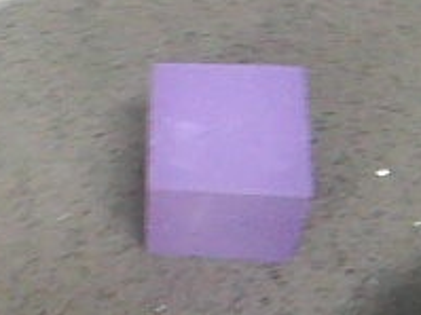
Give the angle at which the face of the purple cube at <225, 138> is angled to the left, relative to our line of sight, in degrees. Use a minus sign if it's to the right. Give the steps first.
Normal (right, down, forward): x=0.10, y=-0.50, z=-0.86
Result: -7
